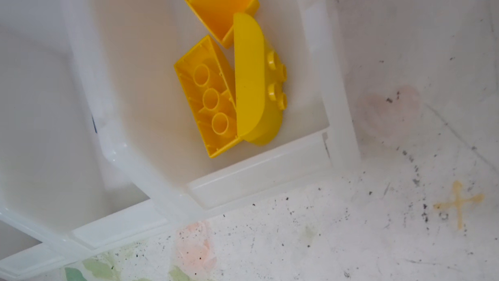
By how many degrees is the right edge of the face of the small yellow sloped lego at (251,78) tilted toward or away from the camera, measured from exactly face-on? Toward the camera by 27°.
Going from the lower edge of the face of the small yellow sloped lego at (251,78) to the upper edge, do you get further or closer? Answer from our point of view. Further.
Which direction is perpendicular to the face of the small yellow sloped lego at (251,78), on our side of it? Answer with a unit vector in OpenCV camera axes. (-0.44, -0.16, -0.88)
